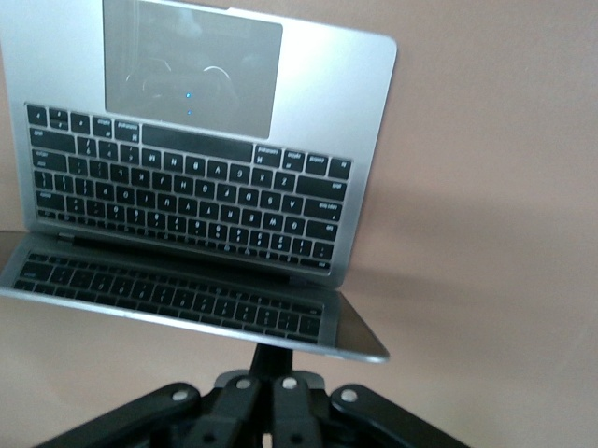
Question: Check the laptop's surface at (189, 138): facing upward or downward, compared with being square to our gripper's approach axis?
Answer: down

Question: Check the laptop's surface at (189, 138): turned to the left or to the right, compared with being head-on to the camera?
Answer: left

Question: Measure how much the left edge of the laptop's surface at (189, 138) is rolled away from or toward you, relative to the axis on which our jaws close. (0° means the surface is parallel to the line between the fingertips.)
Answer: 6 deg away

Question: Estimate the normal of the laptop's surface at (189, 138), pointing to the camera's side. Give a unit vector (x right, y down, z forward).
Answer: [-0.09, 0.33, -0.94]

